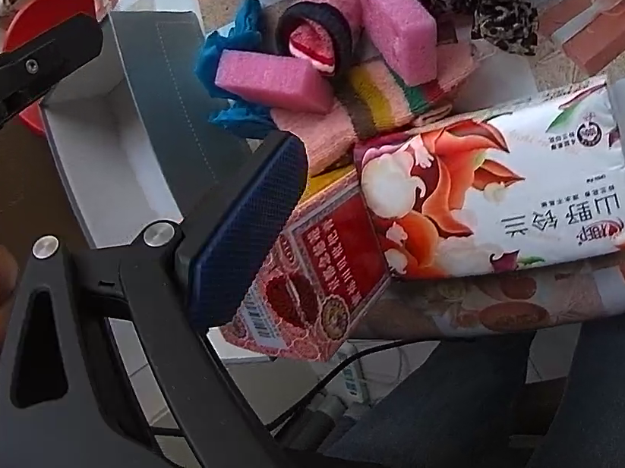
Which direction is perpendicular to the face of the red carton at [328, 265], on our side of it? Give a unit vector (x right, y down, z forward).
(0.78, -0.04, -0.62)

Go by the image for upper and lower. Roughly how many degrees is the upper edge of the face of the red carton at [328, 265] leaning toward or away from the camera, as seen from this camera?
away from the camera by 1°

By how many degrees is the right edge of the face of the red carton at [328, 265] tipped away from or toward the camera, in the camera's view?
away from the camera by 53°

